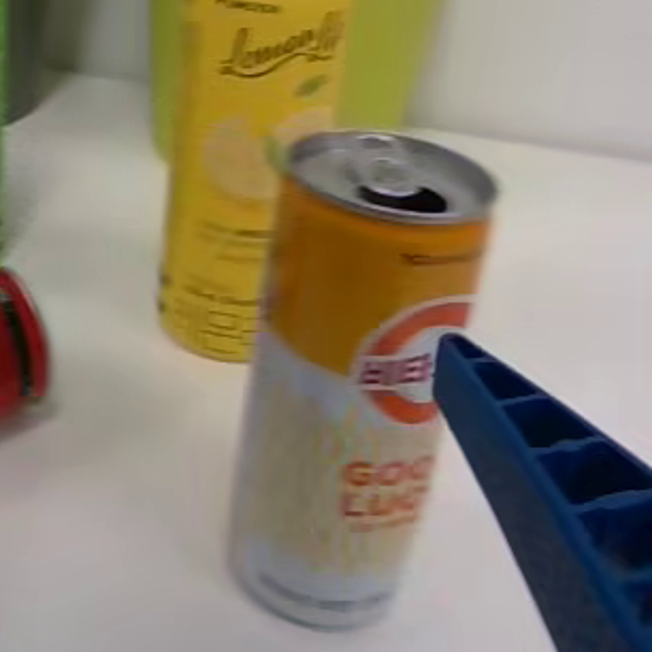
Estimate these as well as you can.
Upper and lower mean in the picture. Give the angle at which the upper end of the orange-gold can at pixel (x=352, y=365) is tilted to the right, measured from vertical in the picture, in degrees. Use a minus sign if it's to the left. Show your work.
Ends: upper (x=402, y=136); lower (x=295, y=620)
Result: 12

